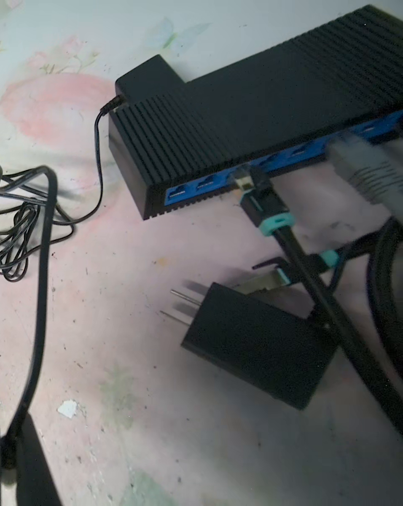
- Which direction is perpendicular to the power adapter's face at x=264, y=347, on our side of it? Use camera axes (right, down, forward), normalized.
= [0.05, -0.31, -0.95]
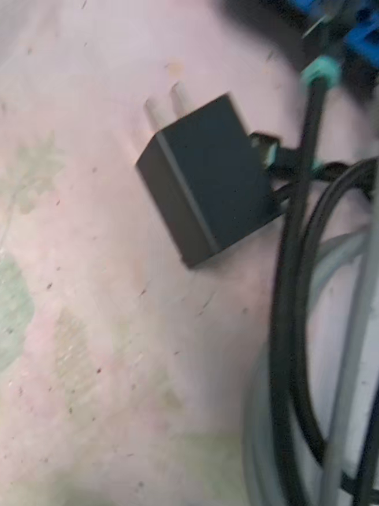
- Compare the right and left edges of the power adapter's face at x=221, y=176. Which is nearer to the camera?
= Left.
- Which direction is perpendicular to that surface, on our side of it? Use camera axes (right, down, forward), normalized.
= [0.43, -0.27, -0.86]
